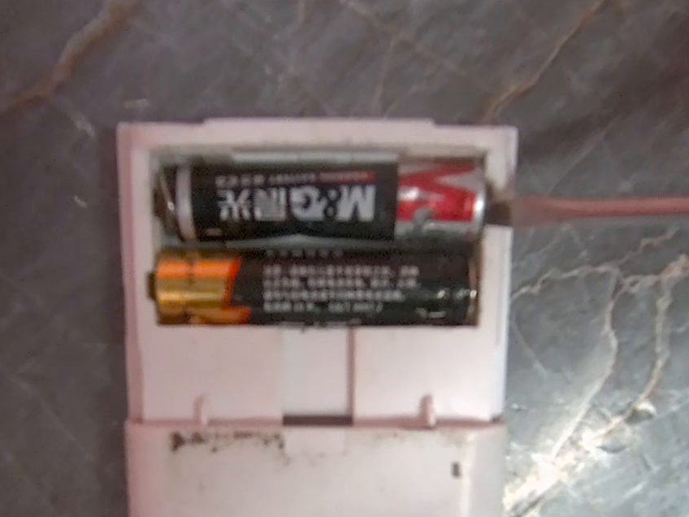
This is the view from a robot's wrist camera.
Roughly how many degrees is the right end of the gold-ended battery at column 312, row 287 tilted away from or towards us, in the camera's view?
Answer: 0°
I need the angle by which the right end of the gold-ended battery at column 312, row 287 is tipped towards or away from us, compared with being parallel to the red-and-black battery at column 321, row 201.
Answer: away by 1°
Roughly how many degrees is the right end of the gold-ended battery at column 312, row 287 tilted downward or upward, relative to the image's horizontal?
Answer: up by 1°
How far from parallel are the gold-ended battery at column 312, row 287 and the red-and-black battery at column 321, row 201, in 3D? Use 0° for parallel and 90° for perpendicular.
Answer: 2°
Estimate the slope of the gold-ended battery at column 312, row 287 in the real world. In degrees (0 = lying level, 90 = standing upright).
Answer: 1°
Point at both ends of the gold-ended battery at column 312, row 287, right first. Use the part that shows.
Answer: column 477, row 284 and column 148, row 291
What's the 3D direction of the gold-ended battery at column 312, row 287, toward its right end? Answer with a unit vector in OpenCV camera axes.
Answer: x=1.00, y=-0.01, z=0.06
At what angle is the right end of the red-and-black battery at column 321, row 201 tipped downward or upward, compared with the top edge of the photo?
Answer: 0°
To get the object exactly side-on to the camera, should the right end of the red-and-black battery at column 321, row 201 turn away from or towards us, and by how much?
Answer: 0°
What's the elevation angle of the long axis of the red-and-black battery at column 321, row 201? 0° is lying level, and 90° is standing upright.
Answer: 3°
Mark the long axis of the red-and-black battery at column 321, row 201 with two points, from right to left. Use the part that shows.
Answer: column 487, row 203 and column 156, row 200
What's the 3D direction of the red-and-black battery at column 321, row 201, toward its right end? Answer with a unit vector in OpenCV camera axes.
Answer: x=1.00, y=0.01, z=0.04
